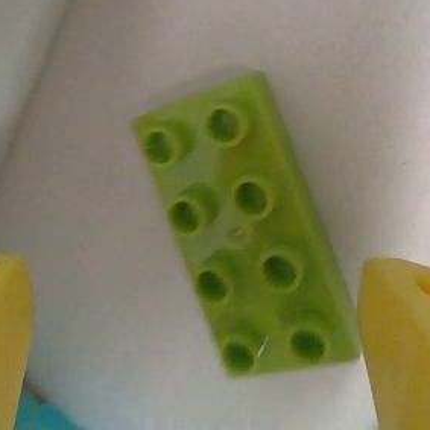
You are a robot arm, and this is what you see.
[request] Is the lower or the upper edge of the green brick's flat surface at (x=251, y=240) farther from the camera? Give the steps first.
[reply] Normal (right, down, forward): [-0.33, 0.31, -0.89]
Result: lower
